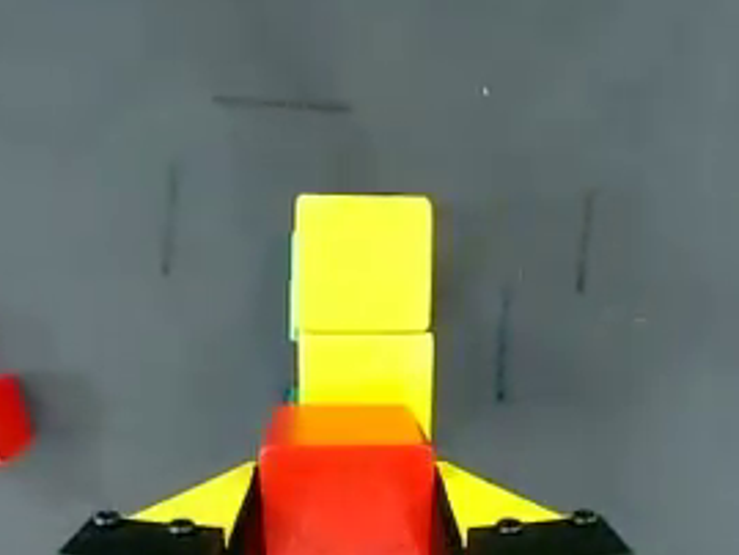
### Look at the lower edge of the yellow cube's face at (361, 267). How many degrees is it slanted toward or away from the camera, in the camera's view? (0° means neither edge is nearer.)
Away from the camera by 2 deg

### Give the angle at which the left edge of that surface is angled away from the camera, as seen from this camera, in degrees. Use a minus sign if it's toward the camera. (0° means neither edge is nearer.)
-4

